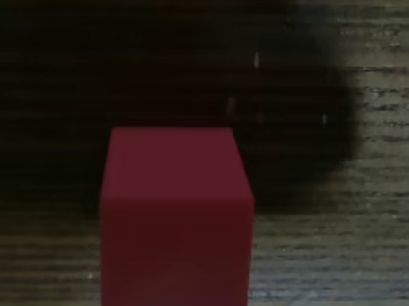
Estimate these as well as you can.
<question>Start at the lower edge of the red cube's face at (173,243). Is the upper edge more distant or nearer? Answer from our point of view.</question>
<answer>Nearer.</answer>
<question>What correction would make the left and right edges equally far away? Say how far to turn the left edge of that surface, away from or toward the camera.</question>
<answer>Turn it 2° away from the camera.</answer>
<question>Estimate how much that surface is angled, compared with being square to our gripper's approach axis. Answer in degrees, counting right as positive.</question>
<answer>2</answer>
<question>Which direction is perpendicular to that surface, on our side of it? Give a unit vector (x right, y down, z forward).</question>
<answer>x=0.08, y=0.37, z=-0.93</answer>
